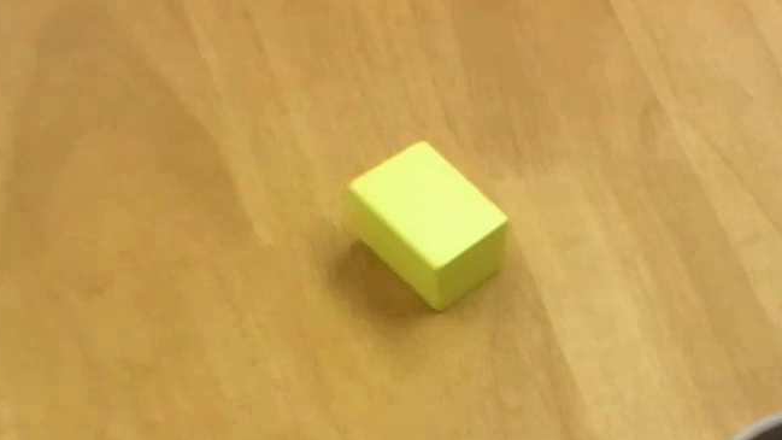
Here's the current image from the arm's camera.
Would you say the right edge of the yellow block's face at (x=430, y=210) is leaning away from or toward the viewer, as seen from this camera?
Away from the viewer
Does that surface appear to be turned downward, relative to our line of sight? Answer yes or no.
No
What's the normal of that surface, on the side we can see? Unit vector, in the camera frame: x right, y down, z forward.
(0.08, -0.59, -0.80)
